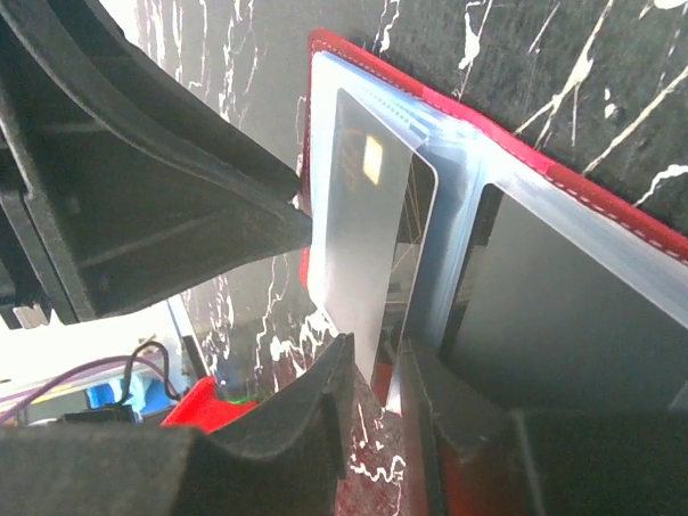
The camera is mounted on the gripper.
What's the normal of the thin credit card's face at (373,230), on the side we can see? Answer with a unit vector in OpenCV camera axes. [-0.89, 0.16, -0.42]
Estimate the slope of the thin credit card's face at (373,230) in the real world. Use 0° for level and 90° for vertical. 2°
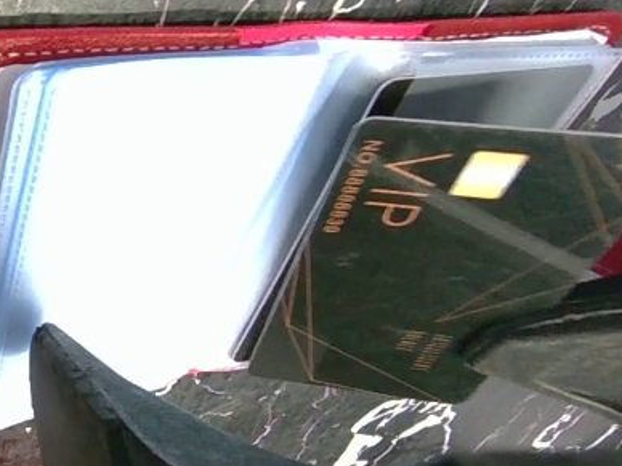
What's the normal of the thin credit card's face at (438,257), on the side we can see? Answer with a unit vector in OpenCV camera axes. [0.11, 0.64, -0.76]
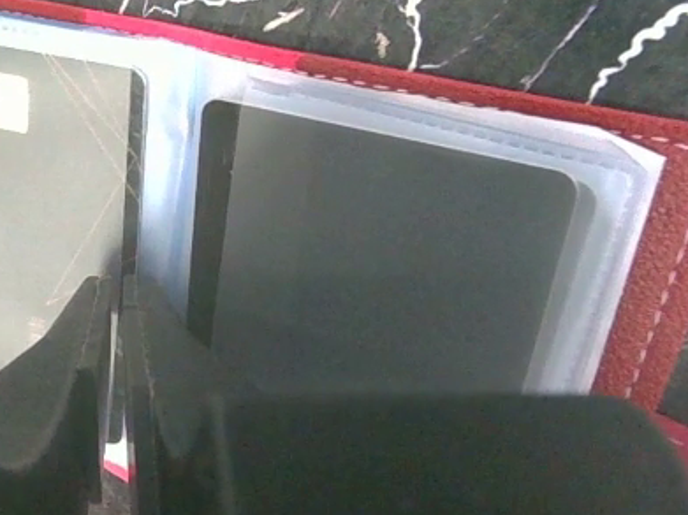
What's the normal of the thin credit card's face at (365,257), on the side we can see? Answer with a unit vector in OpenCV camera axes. [-0.32, 0.32, -0.89]
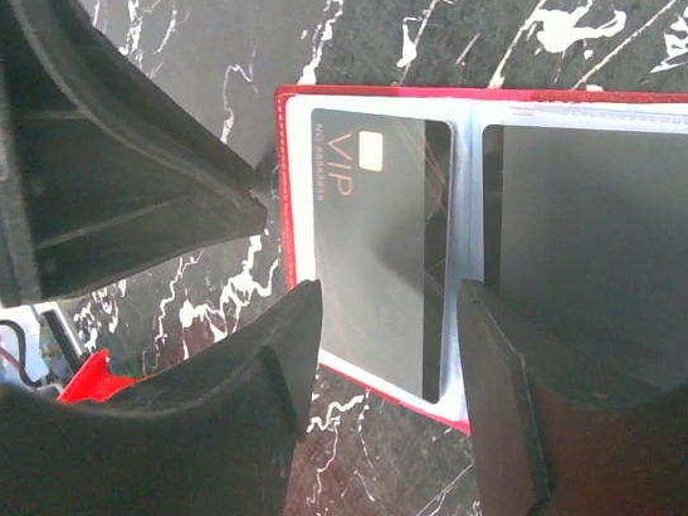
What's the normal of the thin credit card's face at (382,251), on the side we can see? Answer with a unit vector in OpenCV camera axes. [-0.71, 0.31, -0.63]
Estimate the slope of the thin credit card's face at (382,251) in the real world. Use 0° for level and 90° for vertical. 4°
